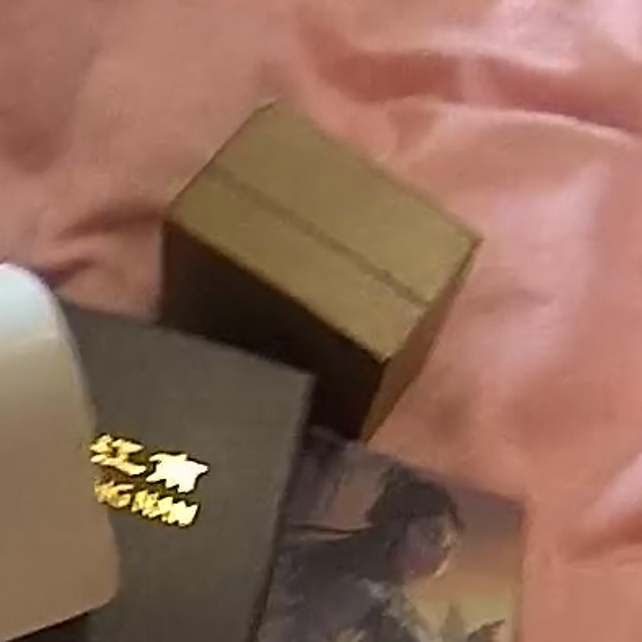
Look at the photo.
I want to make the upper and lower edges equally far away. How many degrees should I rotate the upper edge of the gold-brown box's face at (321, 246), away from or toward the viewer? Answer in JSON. {"turn": "toward", "degrees": 34}
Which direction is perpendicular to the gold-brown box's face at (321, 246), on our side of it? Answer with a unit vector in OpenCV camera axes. x=0.15, y=-0.51, z=-0.85
